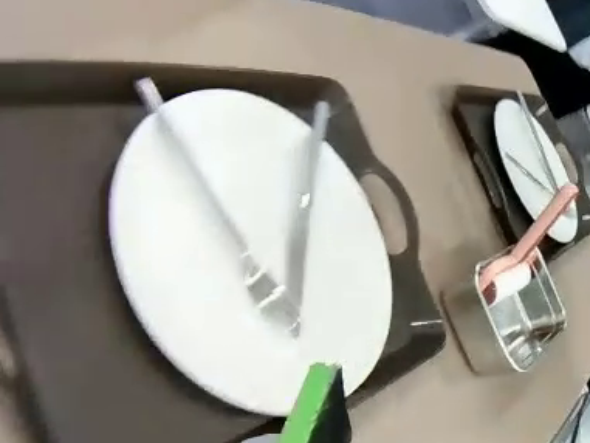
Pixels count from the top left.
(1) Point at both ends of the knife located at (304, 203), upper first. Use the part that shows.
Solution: (322, 100) and (290, 306)
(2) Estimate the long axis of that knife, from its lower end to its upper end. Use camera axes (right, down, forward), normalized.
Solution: (0.14, -0.89, 0.44)
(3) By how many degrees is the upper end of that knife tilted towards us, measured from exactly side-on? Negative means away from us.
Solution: -29
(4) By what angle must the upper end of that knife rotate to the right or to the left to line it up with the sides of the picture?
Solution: turn it 9 degrees to the left
